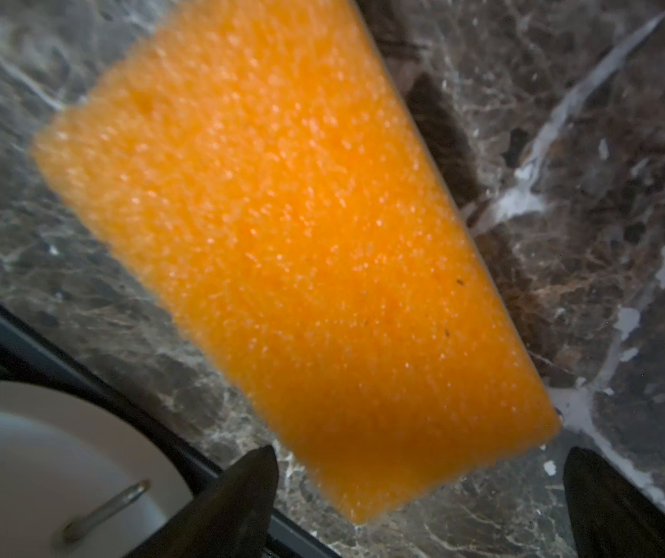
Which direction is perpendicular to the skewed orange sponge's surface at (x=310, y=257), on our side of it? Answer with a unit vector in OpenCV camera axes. x=-0.24, y=0.31, z=-0.92
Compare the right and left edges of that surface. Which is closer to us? The right edge.
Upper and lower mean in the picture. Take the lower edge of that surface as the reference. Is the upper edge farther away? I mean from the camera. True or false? False.
